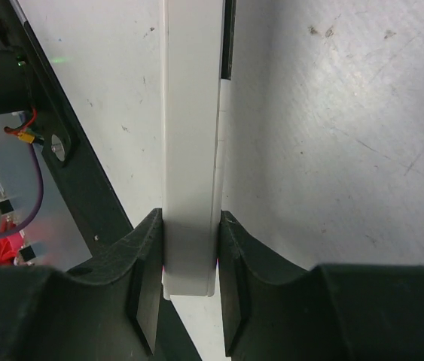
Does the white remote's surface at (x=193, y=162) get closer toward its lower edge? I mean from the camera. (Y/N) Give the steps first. Normal (right, down, forward): [0.01, 0.38, -0.93]
Result: N
